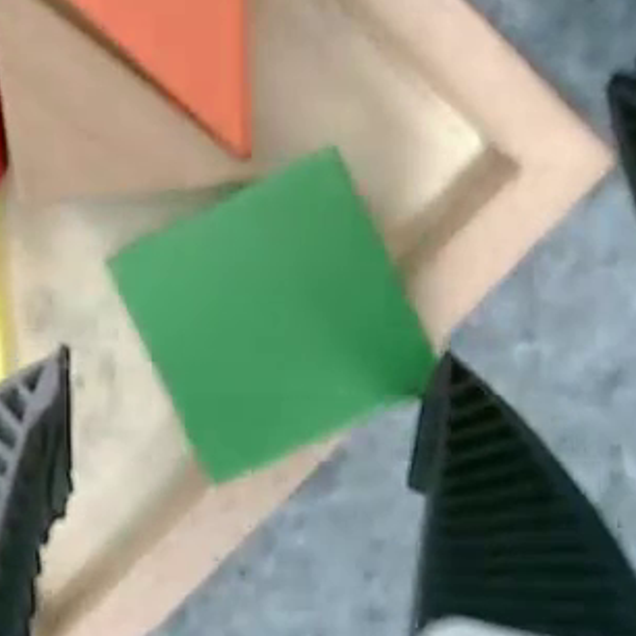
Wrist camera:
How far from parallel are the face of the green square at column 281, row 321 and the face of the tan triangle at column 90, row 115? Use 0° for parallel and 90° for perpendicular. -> 10 deg.
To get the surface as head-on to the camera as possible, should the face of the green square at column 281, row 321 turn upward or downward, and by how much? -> Turn it 16 deg upward.
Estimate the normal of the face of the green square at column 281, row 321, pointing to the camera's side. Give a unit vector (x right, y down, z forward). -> (0.06, 0.28, -0.96)
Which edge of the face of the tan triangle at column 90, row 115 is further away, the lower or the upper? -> The lower edge.
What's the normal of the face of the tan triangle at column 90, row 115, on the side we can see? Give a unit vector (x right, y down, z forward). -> (0.15, 0.42, -0.89)
